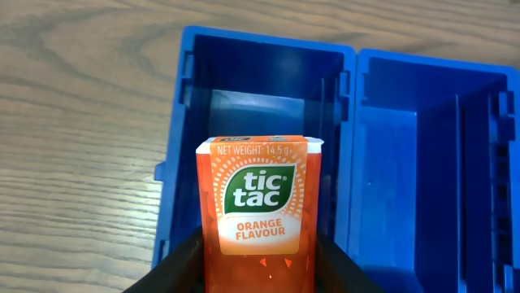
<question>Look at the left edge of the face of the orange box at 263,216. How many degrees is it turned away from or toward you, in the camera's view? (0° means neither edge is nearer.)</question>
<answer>1° toward</answer>
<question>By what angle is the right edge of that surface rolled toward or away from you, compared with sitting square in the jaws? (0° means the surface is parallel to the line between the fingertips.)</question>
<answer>3° away</answer>
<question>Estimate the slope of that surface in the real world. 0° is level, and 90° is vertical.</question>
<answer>13°</answer>
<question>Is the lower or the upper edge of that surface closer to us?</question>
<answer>upper</answer>
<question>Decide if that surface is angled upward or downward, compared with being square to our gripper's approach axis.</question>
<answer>up</answer>
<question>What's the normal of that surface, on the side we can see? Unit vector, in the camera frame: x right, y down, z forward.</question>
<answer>[0.01, 0.08, -1.00]</answer>
